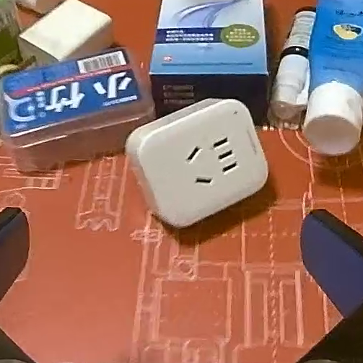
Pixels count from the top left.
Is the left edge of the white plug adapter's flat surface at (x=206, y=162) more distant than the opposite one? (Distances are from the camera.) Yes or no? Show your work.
Normal (right, down, forward): (0.29, 0.13, -0.95)
Result: no
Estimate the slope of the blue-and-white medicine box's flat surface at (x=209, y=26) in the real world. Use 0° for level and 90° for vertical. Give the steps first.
Normal (right, down, forward): (-0.08, -0.59, -0.80)
Up: (-0.07, -0.58, -0.81)
Result: 1 deg
